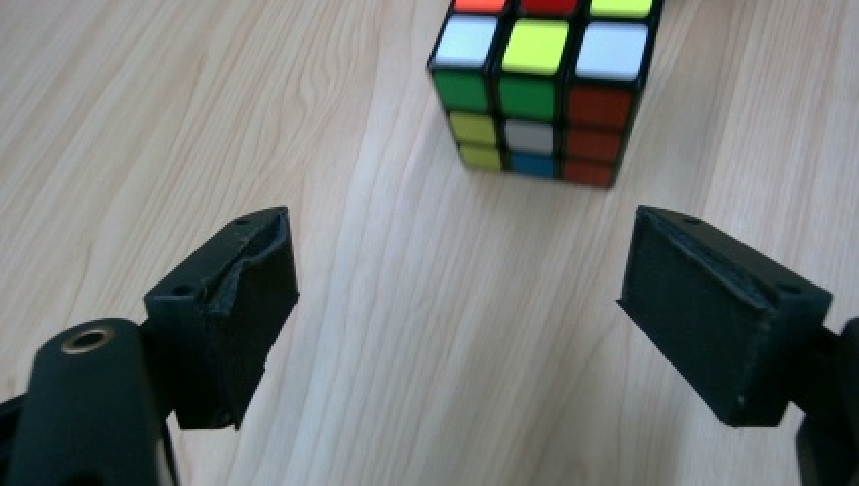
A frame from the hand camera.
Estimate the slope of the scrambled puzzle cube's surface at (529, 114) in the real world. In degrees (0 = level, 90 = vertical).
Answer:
87°
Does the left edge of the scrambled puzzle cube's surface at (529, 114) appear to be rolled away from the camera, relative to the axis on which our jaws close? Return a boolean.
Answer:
True
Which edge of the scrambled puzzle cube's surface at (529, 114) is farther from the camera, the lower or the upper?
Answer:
The lower edge
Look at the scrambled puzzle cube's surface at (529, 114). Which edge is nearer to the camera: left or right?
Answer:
The right edge
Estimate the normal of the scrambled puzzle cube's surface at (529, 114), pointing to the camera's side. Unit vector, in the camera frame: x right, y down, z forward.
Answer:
[-0.32, 0.90, -0.31]
